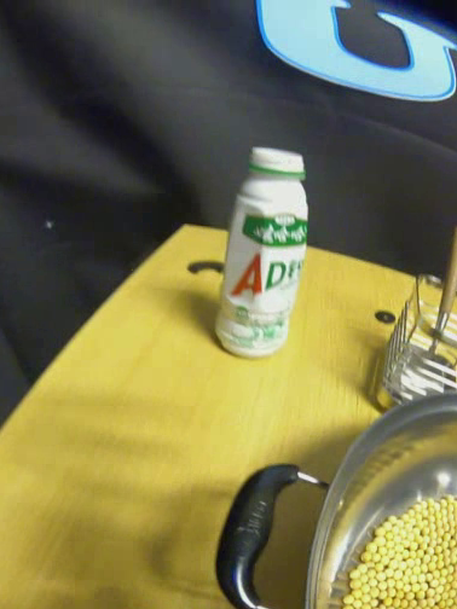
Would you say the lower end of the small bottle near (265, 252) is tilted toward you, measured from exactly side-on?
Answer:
no
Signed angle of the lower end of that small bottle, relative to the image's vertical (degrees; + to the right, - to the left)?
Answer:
-8
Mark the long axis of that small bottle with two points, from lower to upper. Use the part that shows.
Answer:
(247, 357) and (278, 149)
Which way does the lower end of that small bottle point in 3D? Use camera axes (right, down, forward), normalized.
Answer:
x=-0.11, y=0.93, z=0.36
